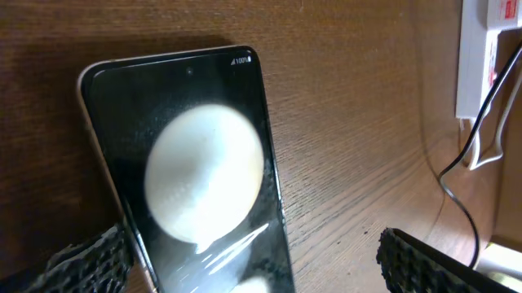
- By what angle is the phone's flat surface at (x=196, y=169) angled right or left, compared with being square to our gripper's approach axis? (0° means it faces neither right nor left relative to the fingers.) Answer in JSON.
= {"direction": "right", "degrees": 41}
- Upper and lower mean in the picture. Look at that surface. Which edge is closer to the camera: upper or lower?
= Upper
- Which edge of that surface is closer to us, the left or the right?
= Left
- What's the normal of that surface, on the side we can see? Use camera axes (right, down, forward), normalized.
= x=0.63, y=0.12, z=-0.77
